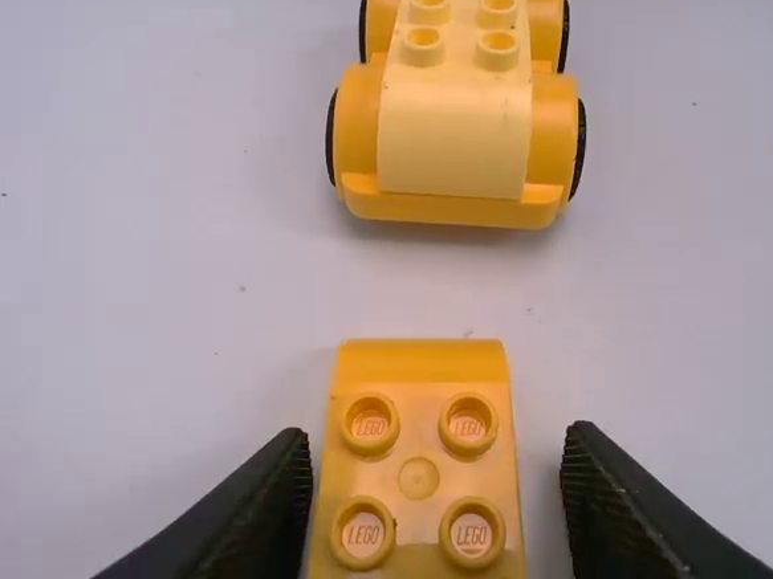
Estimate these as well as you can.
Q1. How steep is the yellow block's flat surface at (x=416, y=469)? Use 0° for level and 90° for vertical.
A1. 2 degrees.

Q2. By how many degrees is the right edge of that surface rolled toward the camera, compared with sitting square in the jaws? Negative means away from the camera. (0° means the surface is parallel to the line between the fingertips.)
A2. -2

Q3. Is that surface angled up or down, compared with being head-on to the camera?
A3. Up.

